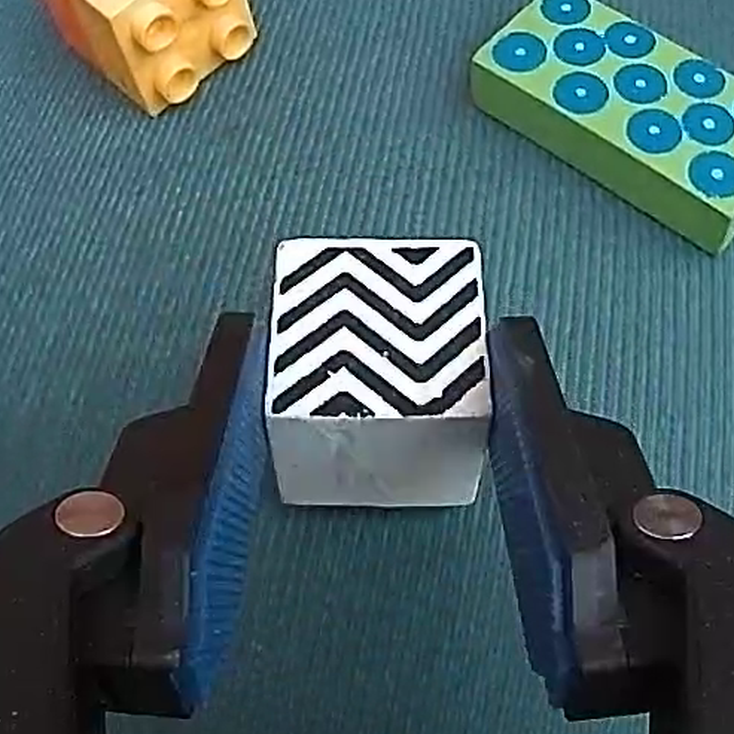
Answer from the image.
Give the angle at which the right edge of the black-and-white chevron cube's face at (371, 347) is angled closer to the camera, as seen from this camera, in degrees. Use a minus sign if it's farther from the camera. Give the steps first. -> Normal (right, down, forward): (-0.02, -0.49, -0.87)
Result: 1
